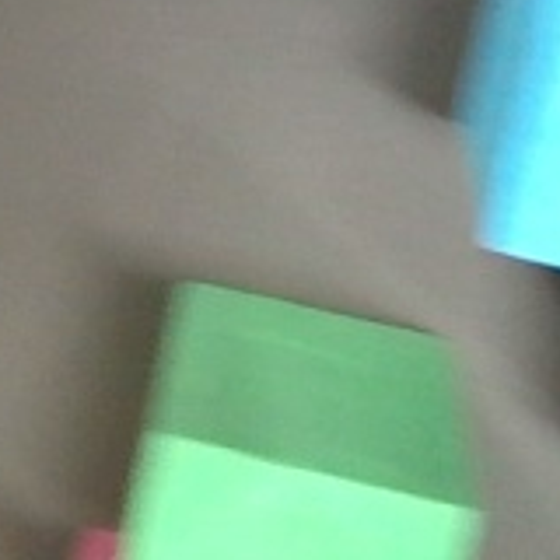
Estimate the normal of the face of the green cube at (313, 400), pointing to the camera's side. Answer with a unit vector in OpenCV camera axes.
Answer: x=0.27, y=-0.84, z=-0.47
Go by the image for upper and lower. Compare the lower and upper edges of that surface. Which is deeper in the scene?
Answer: the upper edge
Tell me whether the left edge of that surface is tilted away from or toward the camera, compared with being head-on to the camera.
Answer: toward the camera
